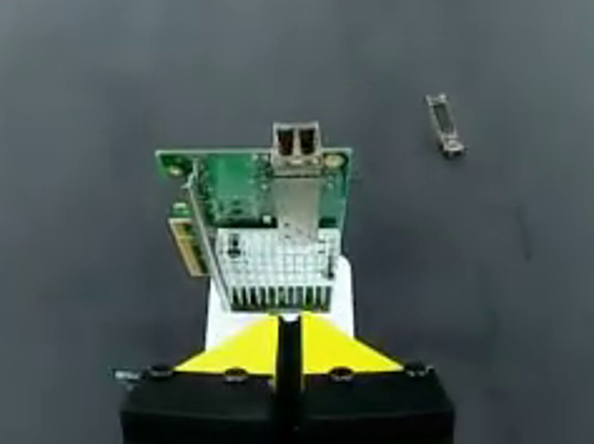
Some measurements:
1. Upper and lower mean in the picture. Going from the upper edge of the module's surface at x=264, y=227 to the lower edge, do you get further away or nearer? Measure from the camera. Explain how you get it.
Normal (right, down, forward): x=-0.05, y=0.85, z=-0.53
Result: further away
